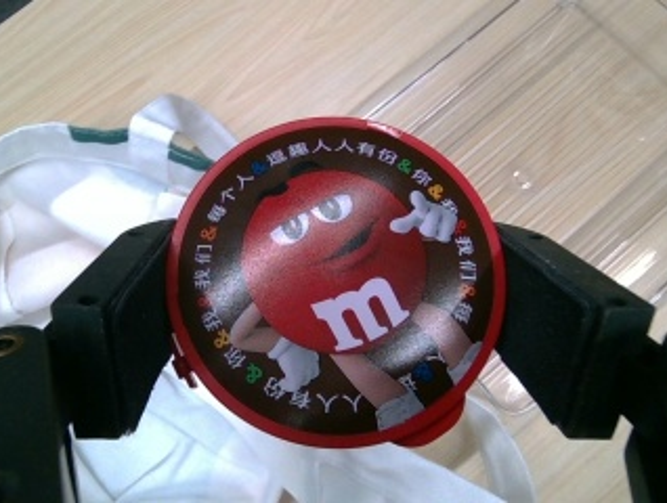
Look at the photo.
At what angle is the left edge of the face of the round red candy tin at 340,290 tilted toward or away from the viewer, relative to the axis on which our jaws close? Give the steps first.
Normal (right, down, forward): x=0.06, y=-0.18, z=-0.98
Line between the fingertips: x=1.00, y=0.00, z=0.07
Result: away by 1°
